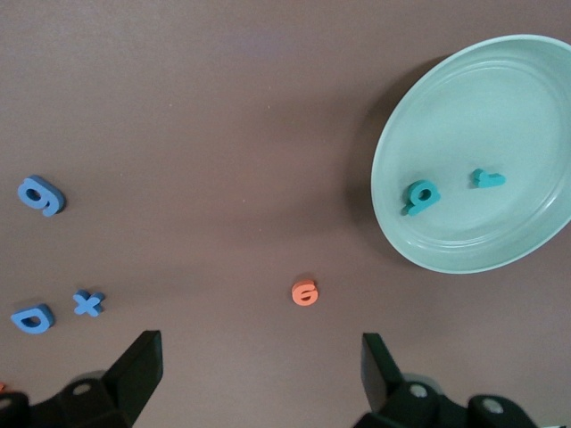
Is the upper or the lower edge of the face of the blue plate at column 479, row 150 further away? Lower.
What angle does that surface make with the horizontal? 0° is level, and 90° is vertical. 1 degree.
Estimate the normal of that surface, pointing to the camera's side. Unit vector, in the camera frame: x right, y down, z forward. (0.06, 0.41, -0.91)
